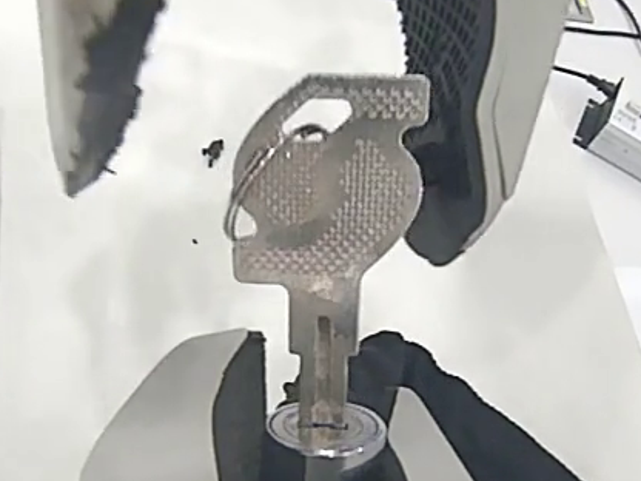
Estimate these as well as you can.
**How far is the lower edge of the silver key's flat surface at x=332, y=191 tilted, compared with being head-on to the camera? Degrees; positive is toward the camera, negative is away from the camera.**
-4

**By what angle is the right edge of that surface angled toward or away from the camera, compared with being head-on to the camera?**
Away from the camera by 1 deg

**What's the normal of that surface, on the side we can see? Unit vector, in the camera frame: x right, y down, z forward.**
[0.01, 0.13, -0.99]

